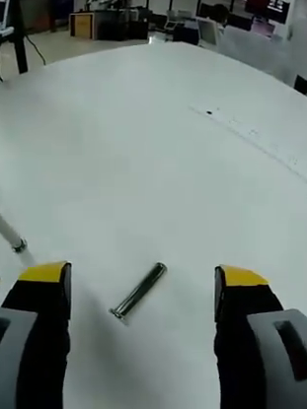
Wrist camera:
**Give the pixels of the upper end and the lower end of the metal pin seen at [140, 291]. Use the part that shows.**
[163, 264] and [116, 317]

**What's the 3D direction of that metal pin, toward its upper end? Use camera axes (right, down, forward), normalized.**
[0.61, -0.65, 0.45]

